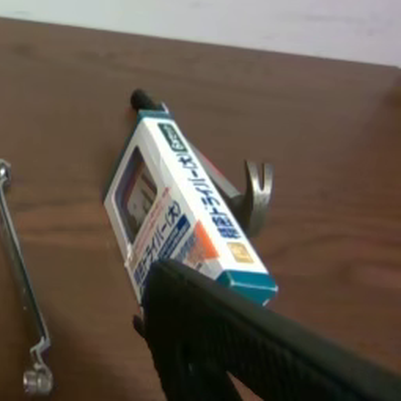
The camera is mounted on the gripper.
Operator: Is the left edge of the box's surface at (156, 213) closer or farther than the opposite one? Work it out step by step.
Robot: Normal (right, down, forward): (-0.85, -0.07, -0.52)
Result: Farther
